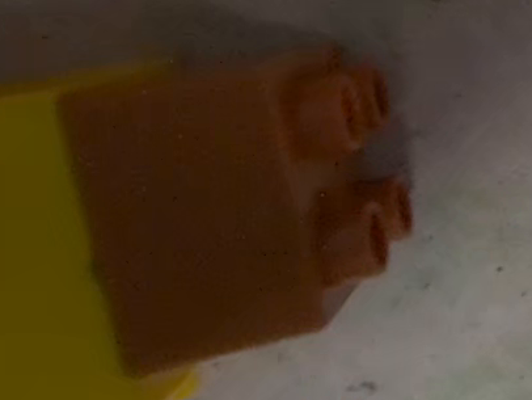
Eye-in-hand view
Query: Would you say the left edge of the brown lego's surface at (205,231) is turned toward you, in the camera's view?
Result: No.
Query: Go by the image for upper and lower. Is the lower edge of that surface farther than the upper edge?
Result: Yes.
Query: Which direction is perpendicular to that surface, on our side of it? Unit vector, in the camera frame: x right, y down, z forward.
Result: (-0.31, 0.30, -0.90)
